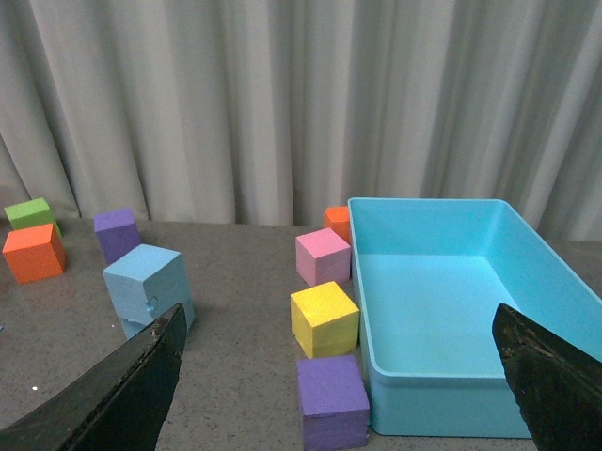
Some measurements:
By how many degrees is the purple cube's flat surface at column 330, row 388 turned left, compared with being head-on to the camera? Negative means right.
-3
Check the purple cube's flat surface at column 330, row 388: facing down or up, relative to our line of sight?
Up.
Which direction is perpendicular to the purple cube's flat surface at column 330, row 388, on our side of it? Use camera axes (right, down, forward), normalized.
[0.00, -0.87, -0.50]
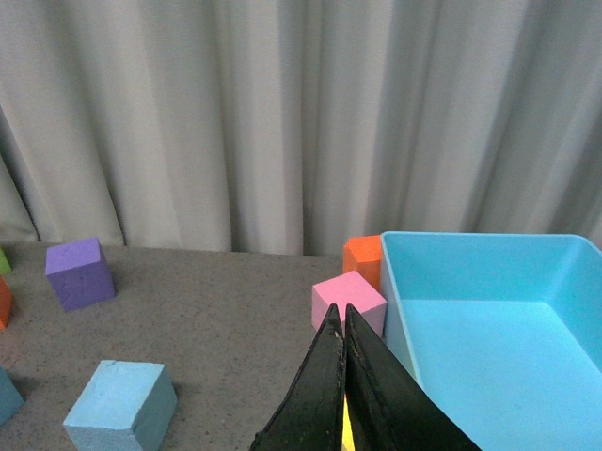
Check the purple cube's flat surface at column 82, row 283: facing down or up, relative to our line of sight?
Down.
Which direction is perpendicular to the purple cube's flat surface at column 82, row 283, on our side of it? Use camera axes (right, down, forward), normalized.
[0.50, 0.47, -0.73]
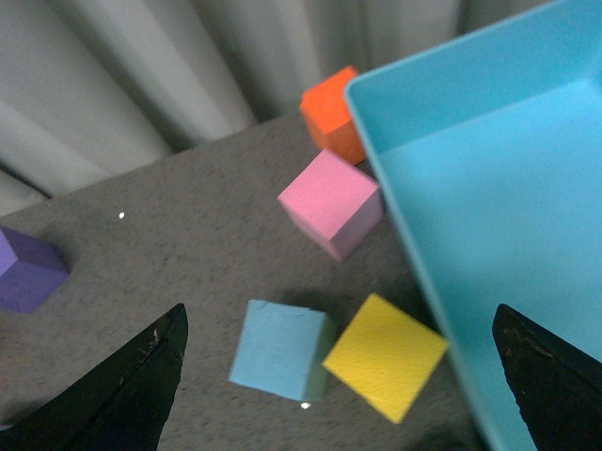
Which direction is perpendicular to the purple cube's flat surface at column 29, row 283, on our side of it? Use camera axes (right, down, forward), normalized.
[0.70, 0.56, -0.44]
